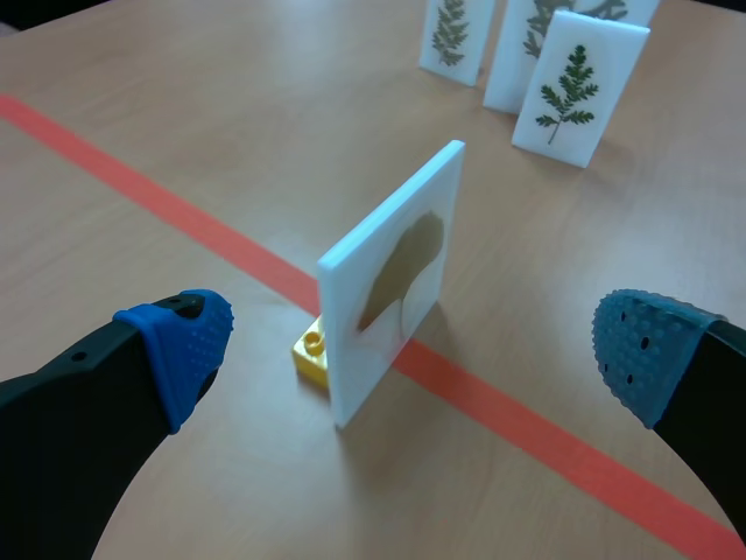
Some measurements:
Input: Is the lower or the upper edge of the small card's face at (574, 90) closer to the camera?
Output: The upper edge
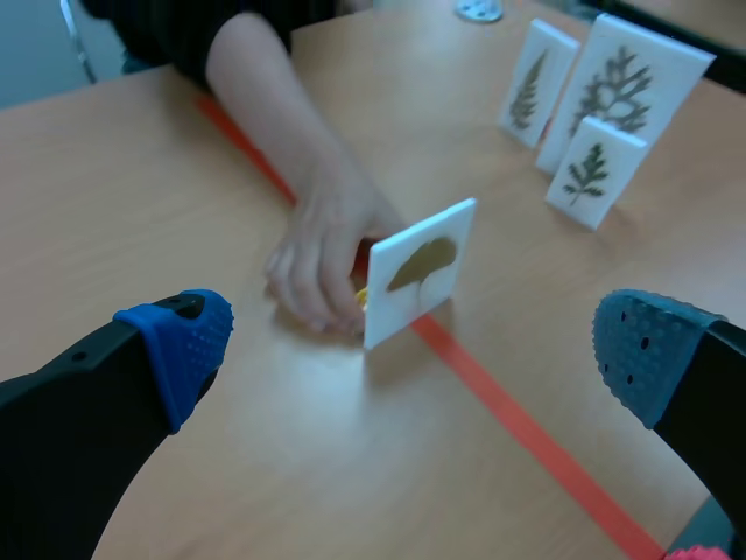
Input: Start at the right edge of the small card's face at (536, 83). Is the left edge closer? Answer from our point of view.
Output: No
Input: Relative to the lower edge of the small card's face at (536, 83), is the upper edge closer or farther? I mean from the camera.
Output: Closer
